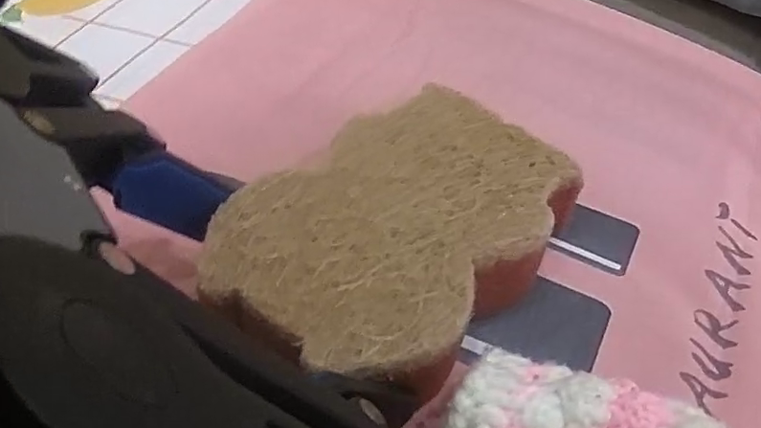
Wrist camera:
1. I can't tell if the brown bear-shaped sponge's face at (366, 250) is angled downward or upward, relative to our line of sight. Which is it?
Up
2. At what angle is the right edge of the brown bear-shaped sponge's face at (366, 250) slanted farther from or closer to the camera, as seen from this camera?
5° farther
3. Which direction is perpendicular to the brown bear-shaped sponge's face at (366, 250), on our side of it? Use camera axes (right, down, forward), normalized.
x=0.08, y=-0.67, z=-0.73
